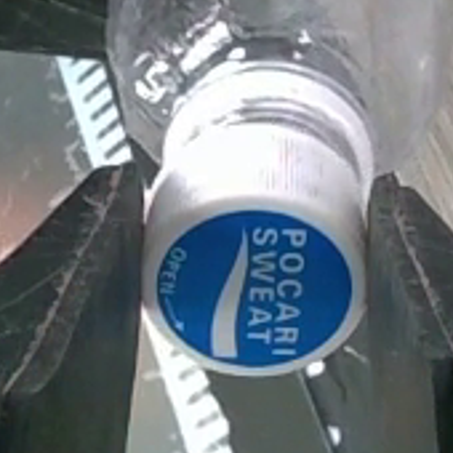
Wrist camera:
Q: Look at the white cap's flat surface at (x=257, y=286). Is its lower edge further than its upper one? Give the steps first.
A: Normal (right, down, forward): x=-0.03, y=0.45, z=-0.89
Result: yes
